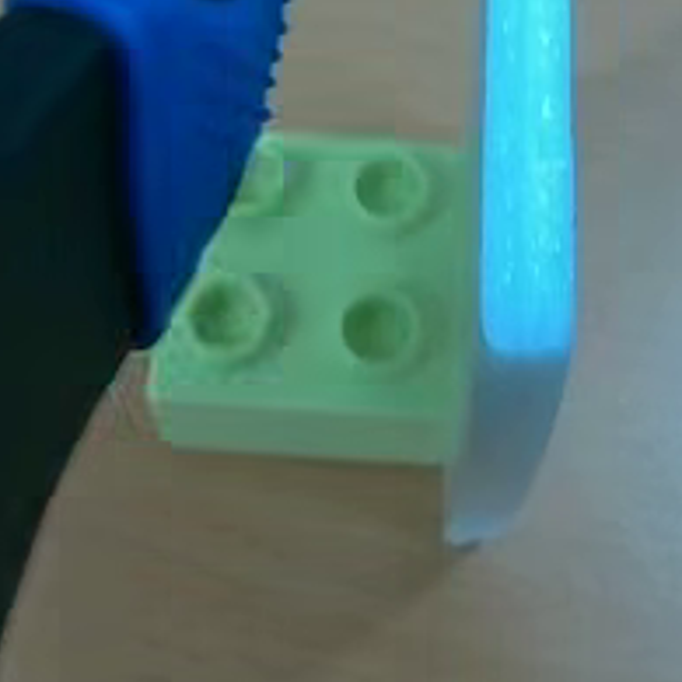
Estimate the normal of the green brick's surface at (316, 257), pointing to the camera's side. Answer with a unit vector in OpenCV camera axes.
(-0.09, -0.28, -0.96)
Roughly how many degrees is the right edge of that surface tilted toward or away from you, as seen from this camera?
toward by 6 degrees
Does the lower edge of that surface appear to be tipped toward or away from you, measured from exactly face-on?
toward
